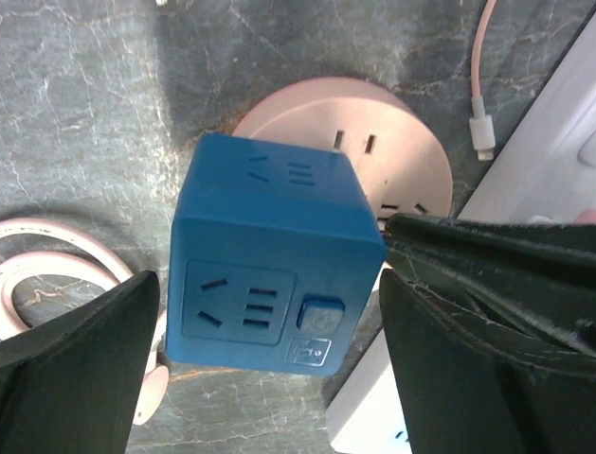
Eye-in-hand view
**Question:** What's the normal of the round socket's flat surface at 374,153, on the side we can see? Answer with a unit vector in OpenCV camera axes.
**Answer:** (0.08, 0.55, -0.83)

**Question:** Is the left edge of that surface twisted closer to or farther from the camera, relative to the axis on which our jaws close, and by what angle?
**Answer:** 1 degree closer

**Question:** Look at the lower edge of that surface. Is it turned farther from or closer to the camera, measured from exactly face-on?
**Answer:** farther

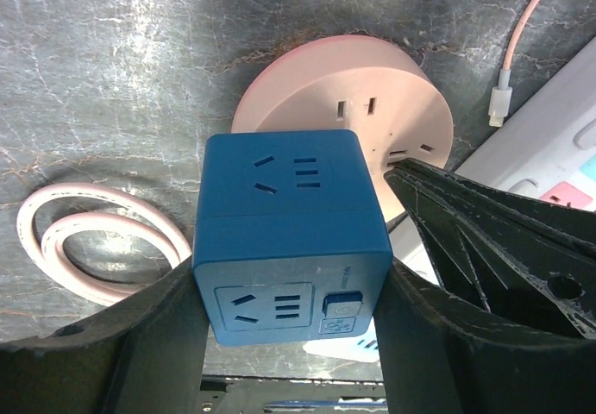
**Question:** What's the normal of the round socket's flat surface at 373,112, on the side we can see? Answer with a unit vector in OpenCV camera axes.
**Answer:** (0.17, 0.70, -0.69)

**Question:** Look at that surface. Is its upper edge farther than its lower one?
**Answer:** nope

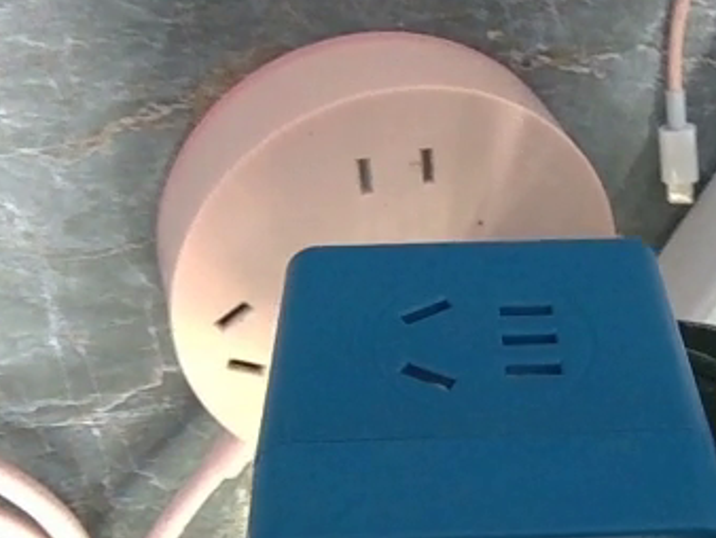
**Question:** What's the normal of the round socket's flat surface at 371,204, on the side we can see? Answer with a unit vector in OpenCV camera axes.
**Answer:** (0.21, 0.52, -0.83)

